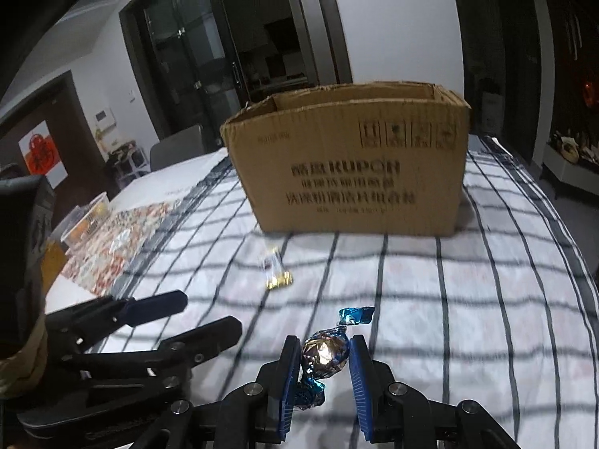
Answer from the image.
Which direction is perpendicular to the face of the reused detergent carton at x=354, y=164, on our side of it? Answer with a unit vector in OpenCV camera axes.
[-0.28, 0.66, -0.70]
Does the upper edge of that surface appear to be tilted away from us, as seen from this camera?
No
